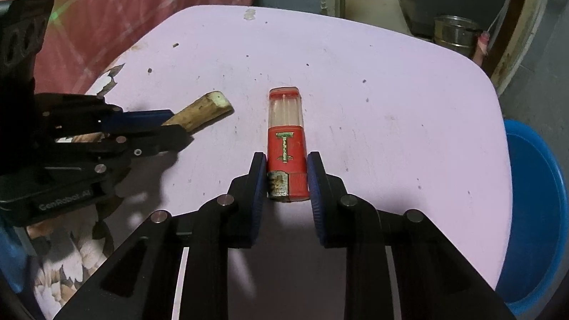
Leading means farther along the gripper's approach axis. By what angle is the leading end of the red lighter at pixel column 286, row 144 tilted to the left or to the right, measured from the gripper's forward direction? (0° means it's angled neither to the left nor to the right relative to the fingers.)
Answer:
2° to the left.
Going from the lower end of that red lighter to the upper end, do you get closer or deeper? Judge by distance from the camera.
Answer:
Deeper.
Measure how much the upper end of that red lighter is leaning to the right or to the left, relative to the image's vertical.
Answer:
2° to the left.
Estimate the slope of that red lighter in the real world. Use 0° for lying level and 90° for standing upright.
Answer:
3°.
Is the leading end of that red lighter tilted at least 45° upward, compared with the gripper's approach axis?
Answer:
No.
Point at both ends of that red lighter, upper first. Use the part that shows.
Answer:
column 284, row 87 and column 288, row 201
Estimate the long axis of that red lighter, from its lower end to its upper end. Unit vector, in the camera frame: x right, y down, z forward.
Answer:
x=-0.03, y=-0.88, z=0.48
